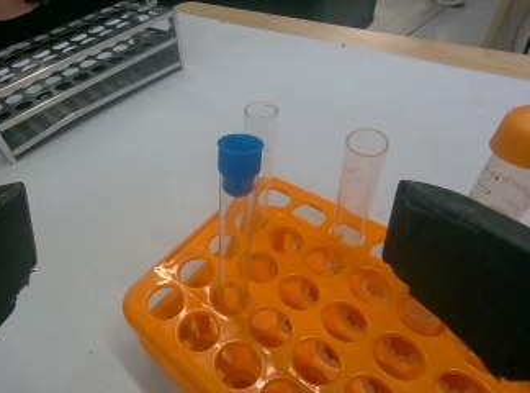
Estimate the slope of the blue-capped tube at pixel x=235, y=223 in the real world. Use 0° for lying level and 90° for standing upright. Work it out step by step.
Ends: upper x=241, y=134; lower x=230, y=314
Axis, lower to upper (right, down, forward): [0.09, -0.80, -0.59]
Up: [0.01, -0.70, -0.71]
Result: 80 degrees.
